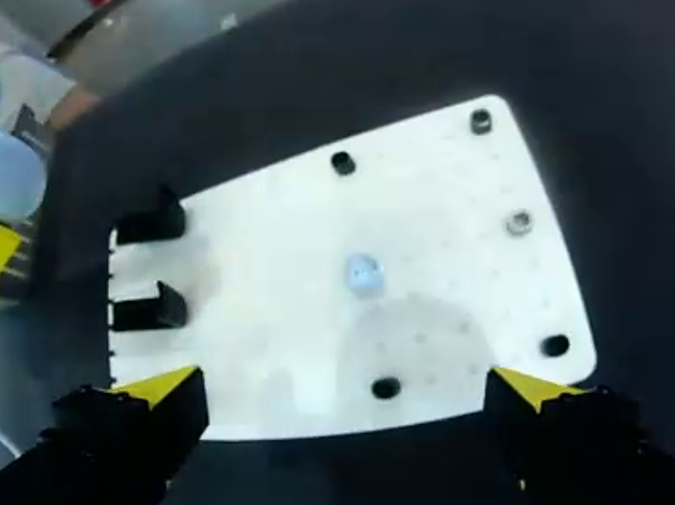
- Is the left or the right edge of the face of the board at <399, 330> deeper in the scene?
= Left.
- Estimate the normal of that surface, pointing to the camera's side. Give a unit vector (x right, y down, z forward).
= [-0.35, -0.26, -0.90]
